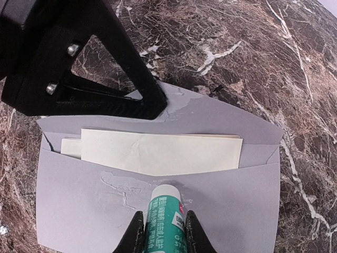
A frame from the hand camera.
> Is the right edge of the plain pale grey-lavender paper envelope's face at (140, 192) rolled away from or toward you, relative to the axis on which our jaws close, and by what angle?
0°.
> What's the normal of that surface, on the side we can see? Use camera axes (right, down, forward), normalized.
x=0.01, y=-0.26, z=-0.96
